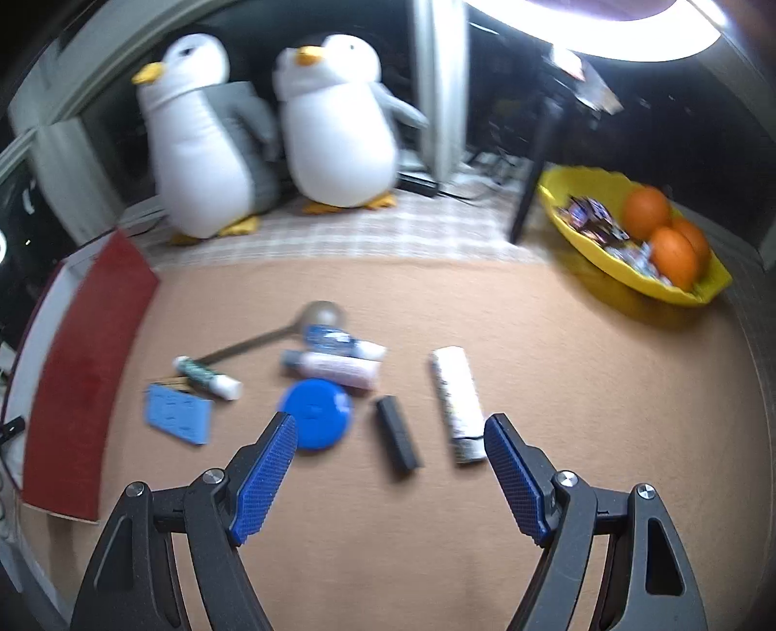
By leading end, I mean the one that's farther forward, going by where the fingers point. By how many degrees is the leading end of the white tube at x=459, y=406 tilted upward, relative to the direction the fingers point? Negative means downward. 42
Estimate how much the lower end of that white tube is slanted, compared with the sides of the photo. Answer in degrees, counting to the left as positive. -13
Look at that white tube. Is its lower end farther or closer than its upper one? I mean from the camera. closer
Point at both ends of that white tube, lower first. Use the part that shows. x=472, y=464 and x=444, y=347
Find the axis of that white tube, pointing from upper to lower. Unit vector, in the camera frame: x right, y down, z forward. [0.13, 0.79, -0.60]
